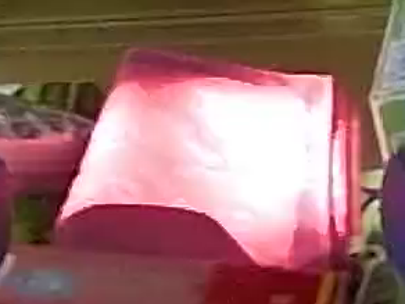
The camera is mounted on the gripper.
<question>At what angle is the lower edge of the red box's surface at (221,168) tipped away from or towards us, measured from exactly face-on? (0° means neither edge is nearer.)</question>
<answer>towards by 56 degrees</answer>
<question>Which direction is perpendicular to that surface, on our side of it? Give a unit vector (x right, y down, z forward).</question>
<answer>x=0.07, y=-0.84, z=-0.54</answer>
